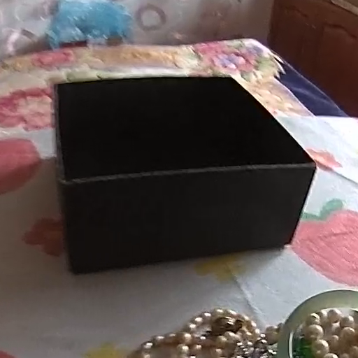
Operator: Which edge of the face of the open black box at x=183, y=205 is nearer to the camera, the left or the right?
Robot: the left edge
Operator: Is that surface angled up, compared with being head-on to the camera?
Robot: no
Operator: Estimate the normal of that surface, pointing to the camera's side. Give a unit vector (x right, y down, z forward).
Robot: (0.27, 0.55, -0.79)
